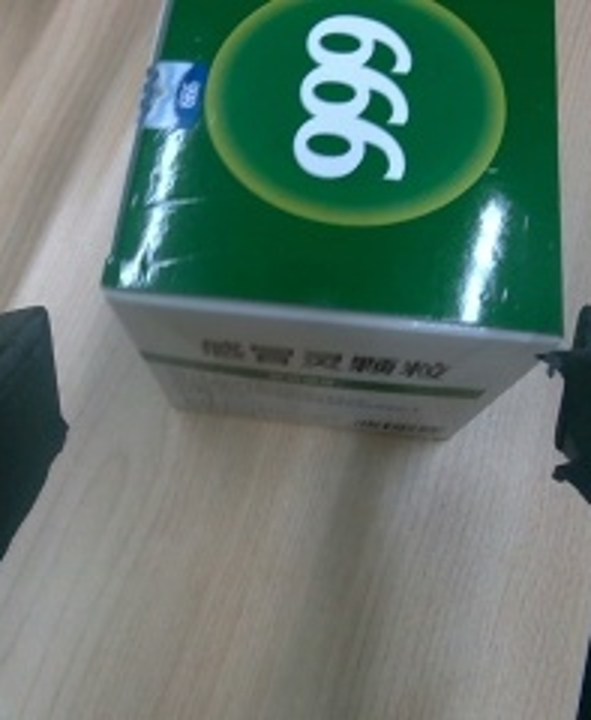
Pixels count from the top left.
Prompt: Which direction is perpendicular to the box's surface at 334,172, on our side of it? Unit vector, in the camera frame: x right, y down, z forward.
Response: [0.02, -0.29, -0.96]

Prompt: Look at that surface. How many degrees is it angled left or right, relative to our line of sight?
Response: 4° right.

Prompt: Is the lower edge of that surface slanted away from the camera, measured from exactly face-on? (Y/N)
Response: N

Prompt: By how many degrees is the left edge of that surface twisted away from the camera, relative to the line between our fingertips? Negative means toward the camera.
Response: 1

